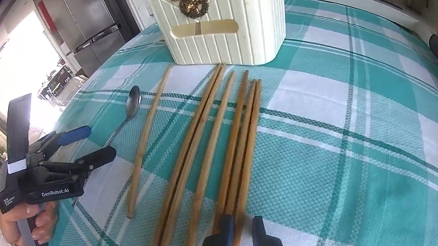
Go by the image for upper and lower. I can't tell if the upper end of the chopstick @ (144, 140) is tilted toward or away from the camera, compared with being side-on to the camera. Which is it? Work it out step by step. Ends: upper (170, 64); lower (129, 218)
Axis, lower to upper (right, down, forward): [0.01, -0.75, 0.66]
Result: Away from the camera
